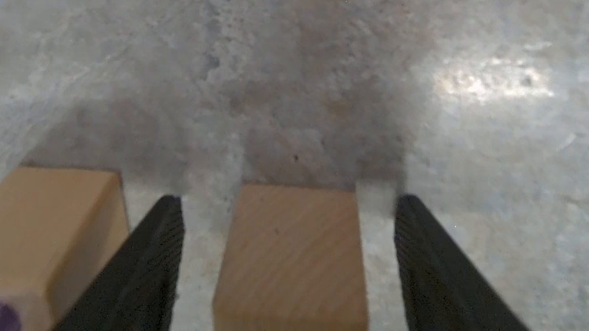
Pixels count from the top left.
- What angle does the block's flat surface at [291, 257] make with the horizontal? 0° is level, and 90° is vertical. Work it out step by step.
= Normal (right, down, forward): [0.01, -0.74, -0.67]
Up: [-0.07, 0.67, -0.74]
Result: 90°
